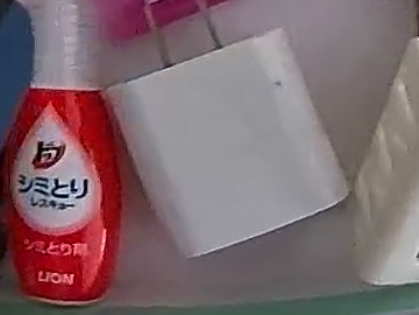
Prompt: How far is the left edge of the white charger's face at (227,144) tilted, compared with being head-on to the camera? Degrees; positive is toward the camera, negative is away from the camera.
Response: 0

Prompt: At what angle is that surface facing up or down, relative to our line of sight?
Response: Down by 6°

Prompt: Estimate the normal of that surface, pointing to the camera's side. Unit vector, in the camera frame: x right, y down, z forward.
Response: x=-0.03, y=0.12, z=-0.99

